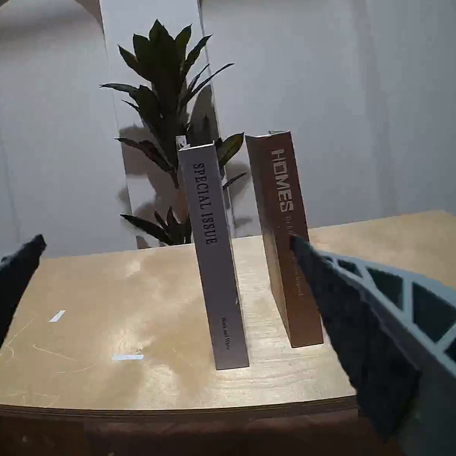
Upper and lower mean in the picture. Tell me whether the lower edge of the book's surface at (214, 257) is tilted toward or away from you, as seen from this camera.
Away.
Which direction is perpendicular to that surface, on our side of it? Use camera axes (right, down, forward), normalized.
[0.04, 0.26, -0.96]
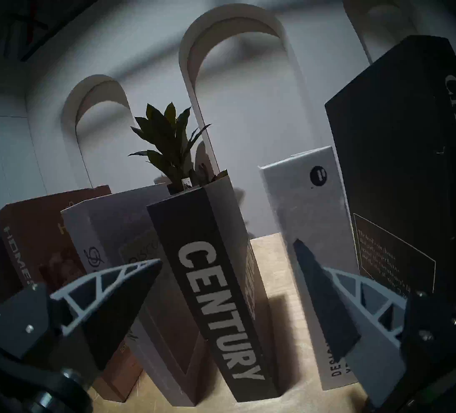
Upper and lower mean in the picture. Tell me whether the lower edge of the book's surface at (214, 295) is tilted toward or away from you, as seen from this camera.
Away.
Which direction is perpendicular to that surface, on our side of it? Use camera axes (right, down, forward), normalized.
[-0.10, 0.20, -0.97]
